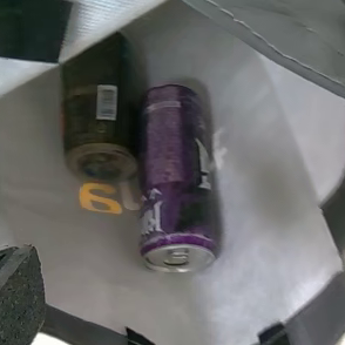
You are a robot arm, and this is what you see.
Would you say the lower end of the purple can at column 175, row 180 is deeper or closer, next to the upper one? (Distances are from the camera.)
closer
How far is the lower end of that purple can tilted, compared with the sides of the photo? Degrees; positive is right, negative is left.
3
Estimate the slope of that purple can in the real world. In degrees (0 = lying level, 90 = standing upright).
0°
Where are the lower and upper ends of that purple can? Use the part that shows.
column 180, row 272 and column 171, row 84
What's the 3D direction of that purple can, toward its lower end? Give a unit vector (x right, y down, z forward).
x=0.03, y=0.87, z=-0.49
